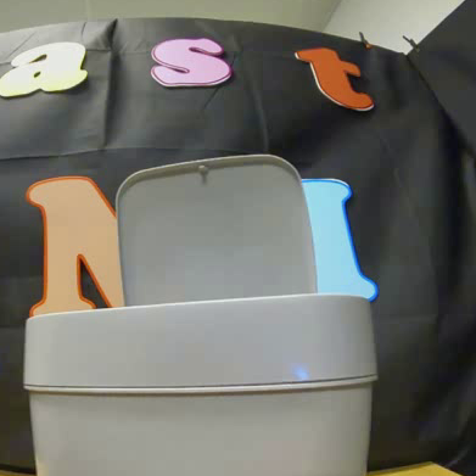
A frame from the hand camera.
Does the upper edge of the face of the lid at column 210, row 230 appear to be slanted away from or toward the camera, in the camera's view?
away from the camera
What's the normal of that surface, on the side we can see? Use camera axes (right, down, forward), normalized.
(-0.07, -0.20, -0.98)
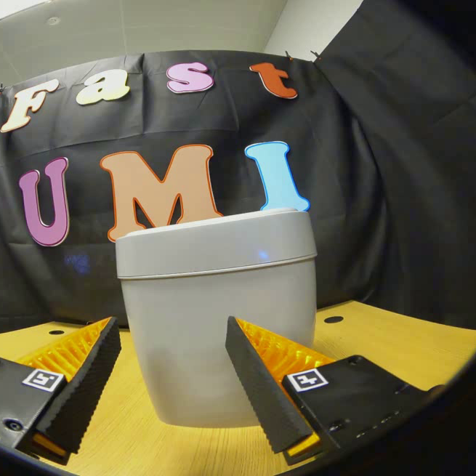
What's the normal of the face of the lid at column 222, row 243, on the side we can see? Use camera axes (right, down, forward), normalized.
(0.03, -0.03, -1.00)
